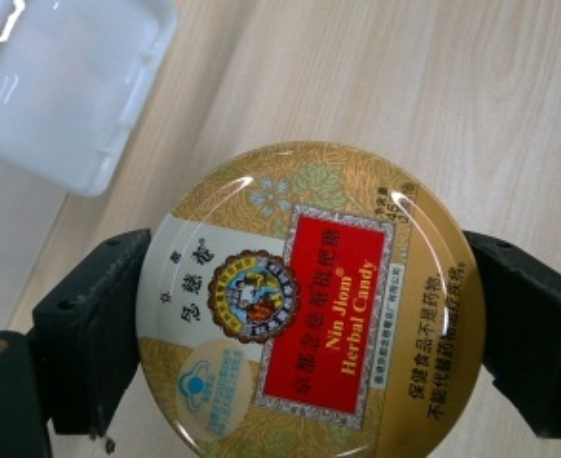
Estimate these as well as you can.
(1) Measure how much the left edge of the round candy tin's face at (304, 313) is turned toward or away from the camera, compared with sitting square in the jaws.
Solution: Away by 2 degrees
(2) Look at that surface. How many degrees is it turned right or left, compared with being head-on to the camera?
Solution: Right by 3 degrees
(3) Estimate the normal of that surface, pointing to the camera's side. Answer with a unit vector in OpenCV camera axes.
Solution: [0.00, -0.08, -1.00]
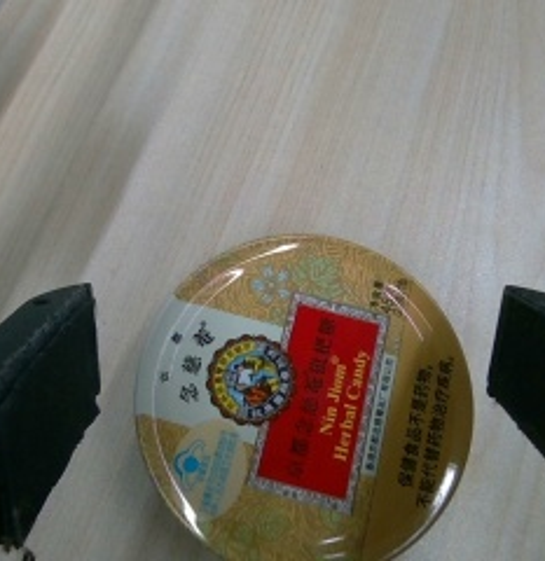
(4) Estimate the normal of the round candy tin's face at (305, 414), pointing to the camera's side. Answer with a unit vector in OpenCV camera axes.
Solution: [0.07, -0.25, -0.96]
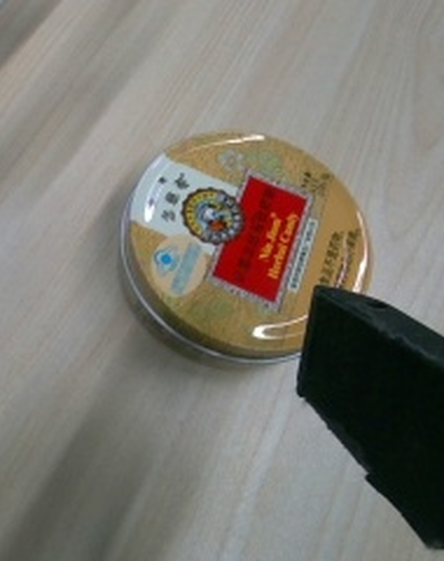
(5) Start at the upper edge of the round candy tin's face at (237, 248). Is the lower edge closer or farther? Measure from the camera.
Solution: Closer
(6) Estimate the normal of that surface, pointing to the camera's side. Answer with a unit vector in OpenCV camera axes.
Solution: [0.33, -0.37, -0.87]
